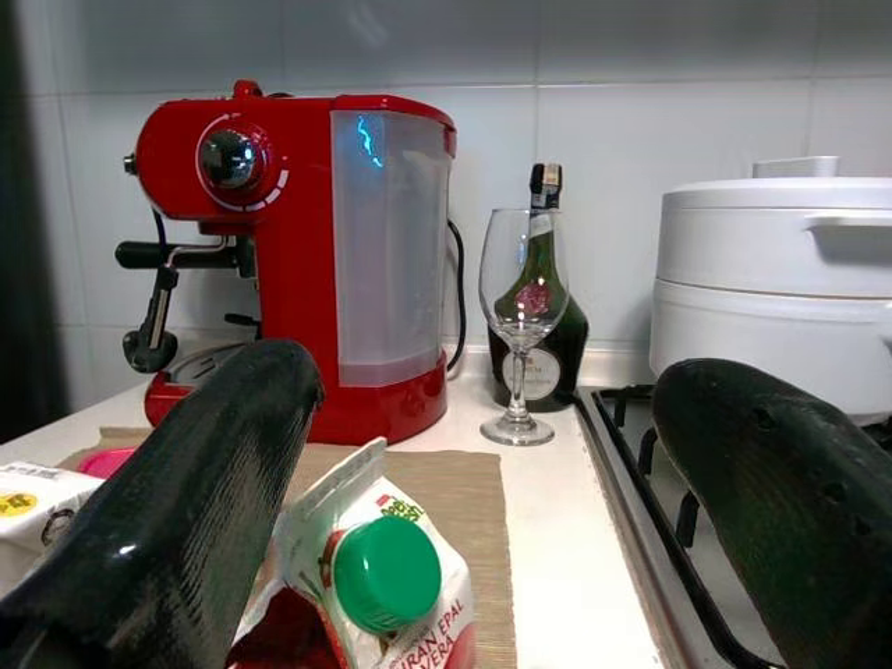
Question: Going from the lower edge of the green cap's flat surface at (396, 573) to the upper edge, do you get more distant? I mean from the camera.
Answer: yes

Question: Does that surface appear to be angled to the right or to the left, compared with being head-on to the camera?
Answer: to the right

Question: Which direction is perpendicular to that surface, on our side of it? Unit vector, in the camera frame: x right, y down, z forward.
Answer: [0.66, -0.55, -0.51]

